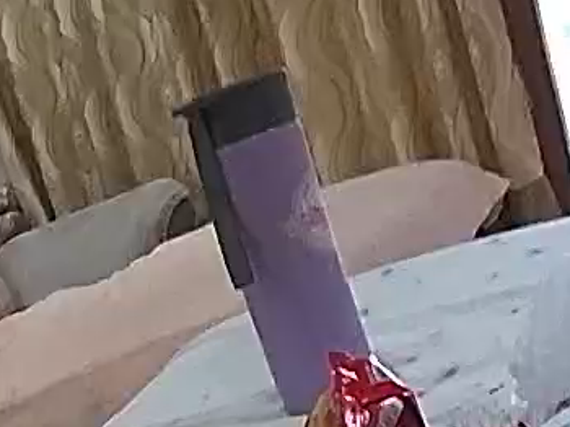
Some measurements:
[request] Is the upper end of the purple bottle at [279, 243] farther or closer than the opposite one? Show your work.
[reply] Ends: upper [232, 84]; lower [335, 401]
Axis, lower to upper (right, down, forward): [-0.32, -0.94, -0.14]
Result: closer
